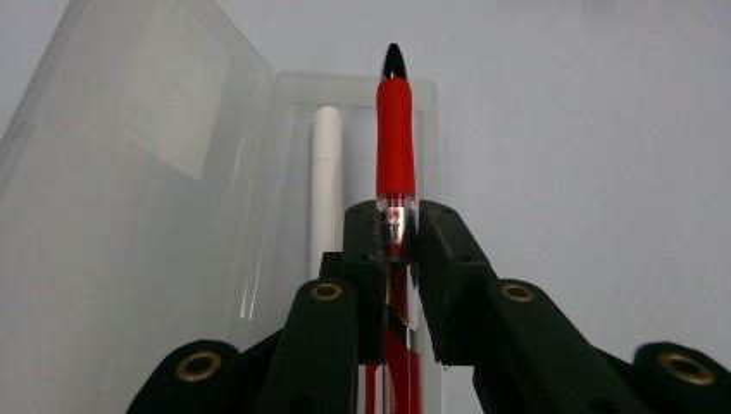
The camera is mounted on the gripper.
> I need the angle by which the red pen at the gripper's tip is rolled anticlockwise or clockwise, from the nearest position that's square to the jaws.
1° anticlockwise
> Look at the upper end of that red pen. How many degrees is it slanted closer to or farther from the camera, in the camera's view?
14° farther
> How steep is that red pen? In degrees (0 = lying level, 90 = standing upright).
8°
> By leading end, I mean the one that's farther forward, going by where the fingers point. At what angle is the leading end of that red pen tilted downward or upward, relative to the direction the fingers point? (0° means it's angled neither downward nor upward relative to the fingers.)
59° up
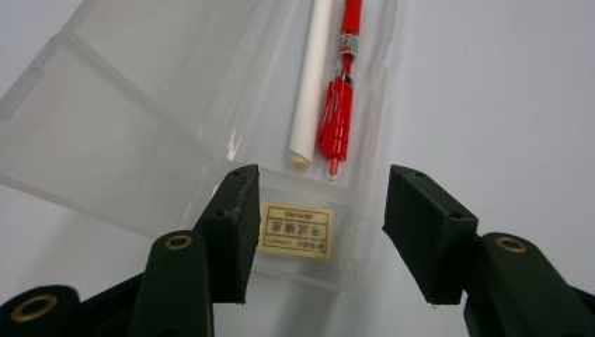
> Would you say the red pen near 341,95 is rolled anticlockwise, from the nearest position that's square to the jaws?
no
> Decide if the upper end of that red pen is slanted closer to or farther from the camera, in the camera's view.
farther
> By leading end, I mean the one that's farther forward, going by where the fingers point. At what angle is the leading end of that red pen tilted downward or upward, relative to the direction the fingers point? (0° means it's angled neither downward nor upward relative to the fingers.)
50° up
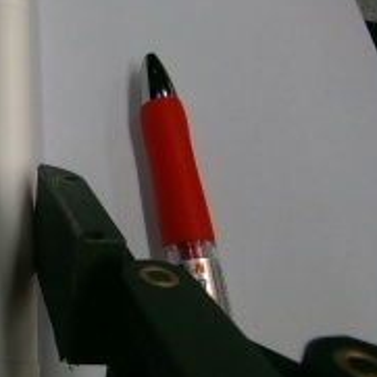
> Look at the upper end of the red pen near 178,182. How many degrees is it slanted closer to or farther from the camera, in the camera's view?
18° farther
